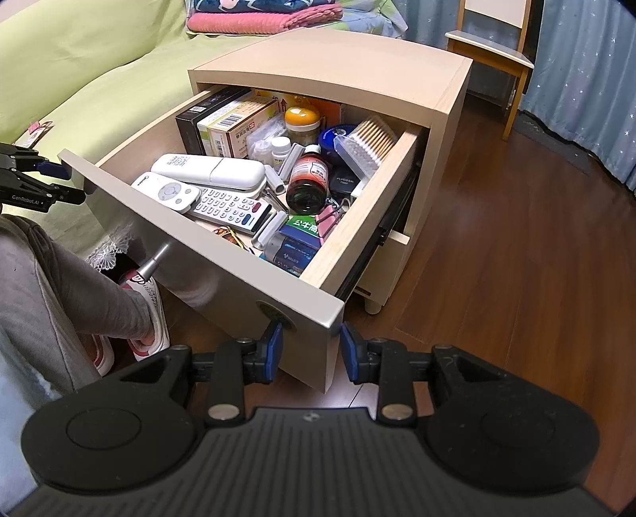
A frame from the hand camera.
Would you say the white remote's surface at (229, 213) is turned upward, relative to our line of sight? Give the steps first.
Normal (right, down, forward): [0.00, -0.55, -0.83]
Result: yes
